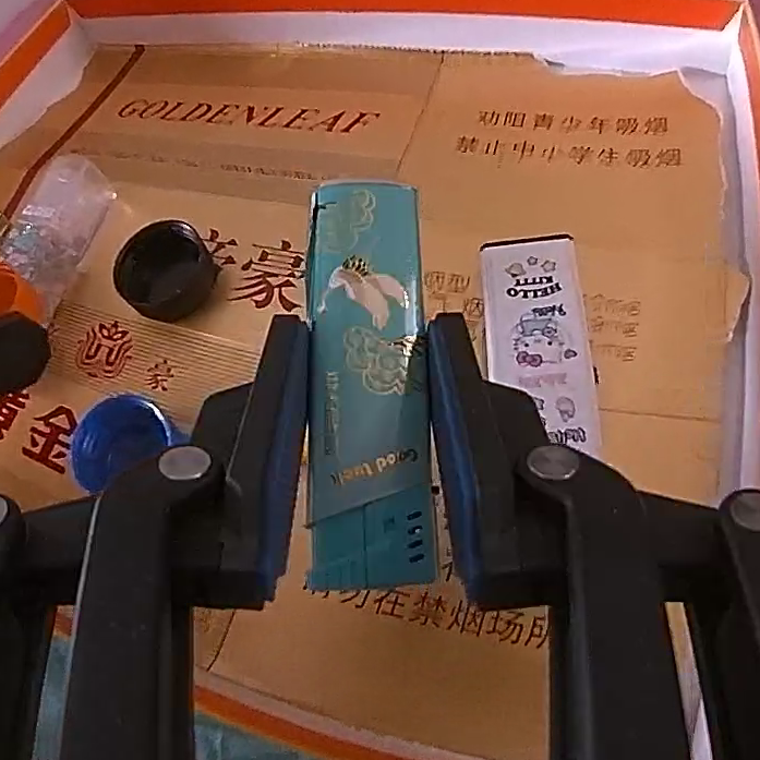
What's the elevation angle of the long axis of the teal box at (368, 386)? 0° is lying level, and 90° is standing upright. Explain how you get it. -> Ends: lower (374, 589); upper (362, 181)
Axis, upper to lower (right, down, forward): x=0.03, y=0.96, z=-0.28
Up: x=-0.17, y=-0.43, z=-0.89
Result: 10°
